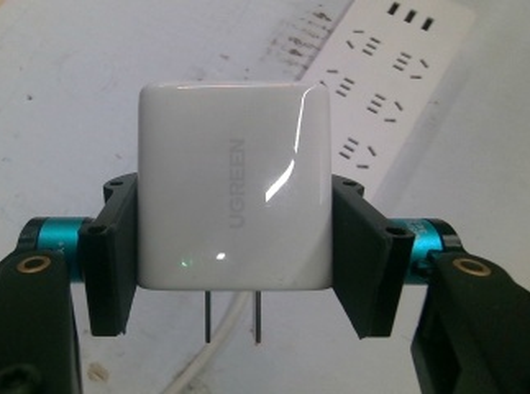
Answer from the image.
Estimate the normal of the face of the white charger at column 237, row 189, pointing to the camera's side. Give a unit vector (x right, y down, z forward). (0.18, -0.02, -0.98)
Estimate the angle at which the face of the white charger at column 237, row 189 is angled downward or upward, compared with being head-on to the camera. Upward by 3 degrees
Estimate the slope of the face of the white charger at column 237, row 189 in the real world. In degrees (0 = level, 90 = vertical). 15 degrees
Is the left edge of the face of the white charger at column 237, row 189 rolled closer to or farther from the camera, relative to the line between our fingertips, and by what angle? Farther from the camera by 1 degree
